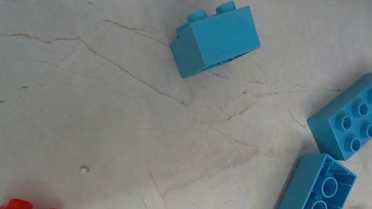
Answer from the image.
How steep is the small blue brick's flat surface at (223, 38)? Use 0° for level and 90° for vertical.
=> 1°
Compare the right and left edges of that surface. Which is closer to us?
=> left
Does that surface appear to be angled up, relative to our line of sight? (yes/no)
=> yes
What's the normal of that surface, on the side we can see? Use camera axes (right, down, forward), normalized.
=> (0.33, -0.12, -0.93)
